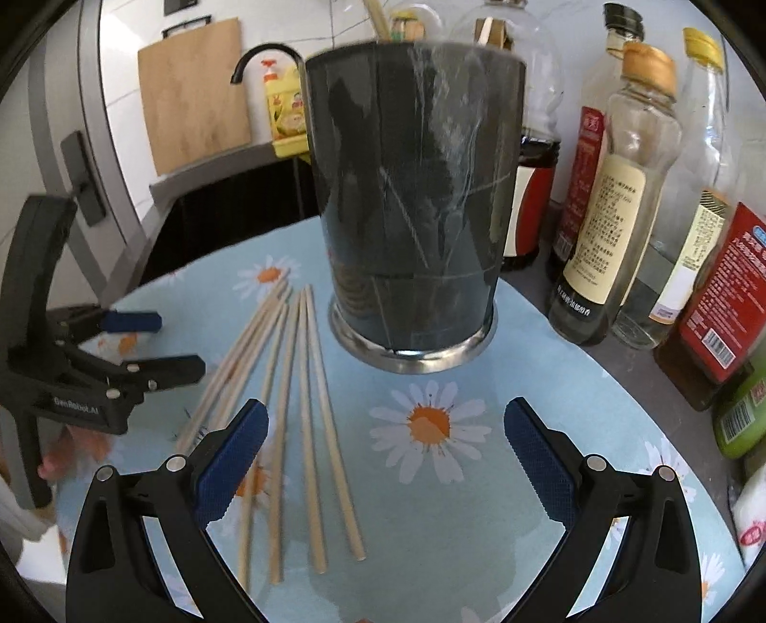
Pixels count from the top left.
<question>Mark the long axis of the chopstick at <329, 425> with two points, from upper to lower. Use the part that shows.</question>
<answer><307, 285> and <361, 560></answer>
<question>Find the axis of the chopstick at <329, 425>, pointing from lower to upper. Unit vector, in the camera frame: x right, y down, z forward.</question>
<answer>(-0.26, -0.66, 0.70)</answer>
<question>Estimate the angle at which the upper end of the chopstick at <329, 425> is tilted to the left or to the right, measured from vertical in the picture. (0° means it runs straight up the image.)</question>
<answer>11° left</answer>
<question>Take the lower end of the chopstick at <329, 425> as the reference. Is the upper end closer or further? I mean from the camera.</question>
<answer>Further</answer>
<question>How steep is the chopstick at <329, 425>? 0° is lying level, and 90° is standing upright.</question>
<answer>0°</answer>
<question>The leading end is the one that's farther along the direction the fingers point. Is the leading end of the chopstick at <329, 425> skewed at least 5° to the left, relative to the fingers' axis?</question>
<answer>Yes</answer>
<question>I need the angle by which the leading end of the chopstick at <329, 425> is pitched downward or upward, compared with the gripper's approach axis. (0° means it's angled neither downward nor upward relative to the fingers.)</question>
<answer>30° up</answer>
